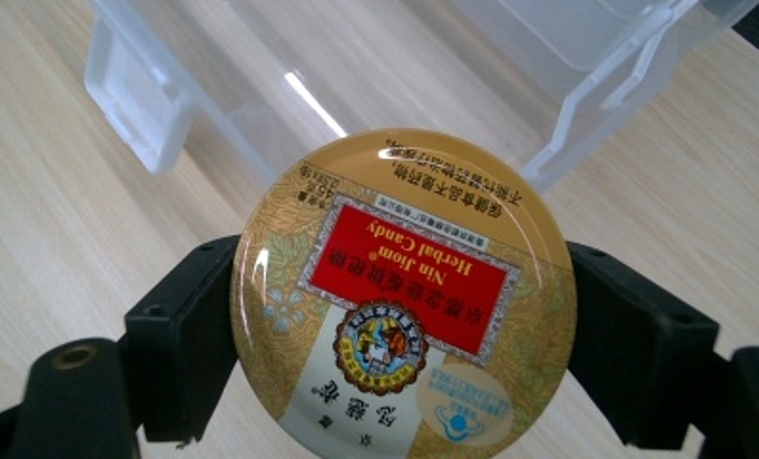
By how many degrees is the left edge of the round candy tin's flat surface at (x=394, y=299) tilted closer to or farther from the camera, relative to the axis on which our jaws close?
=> 1 degree farther from the camera
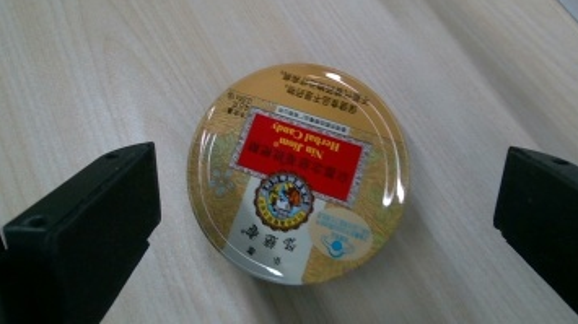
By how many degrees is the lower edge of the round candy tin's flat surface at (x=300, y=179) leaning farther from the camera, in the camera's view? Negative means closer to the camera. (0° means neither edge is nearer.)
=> -7
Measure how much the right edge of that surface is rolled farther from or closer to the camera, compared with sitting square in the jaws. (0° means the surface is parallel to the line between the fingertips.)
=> 3 degrees closer to the camera
